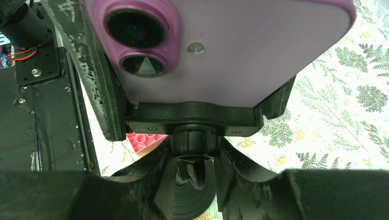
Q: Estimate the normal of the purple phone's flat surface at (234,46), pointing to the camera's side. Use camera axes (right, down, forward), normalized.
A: (0.00, 0.93, -0.37)
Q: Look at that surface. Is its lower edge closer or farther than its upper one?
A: Farther.
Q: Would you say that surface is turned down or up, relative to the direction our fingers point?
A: Down.
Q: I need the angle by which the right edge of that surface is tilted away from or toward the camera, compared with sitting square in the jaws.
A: 0 degrees.
